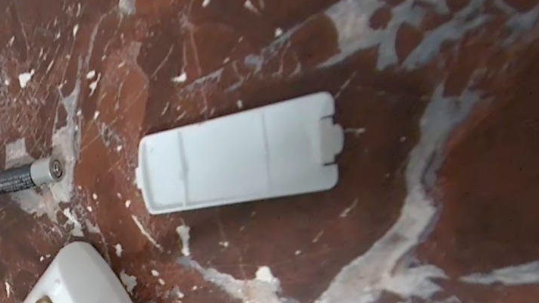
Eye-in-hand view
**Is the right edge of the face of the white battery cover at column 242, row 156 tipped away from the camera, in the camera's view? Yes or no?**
No.

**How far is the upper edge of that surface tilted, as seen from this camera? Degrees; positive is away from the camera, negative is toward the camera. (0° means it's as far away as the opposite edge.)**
-3

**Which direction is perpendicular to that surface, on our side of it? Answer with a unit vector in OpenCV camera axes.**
(-0.29, 0.04, -0.96)

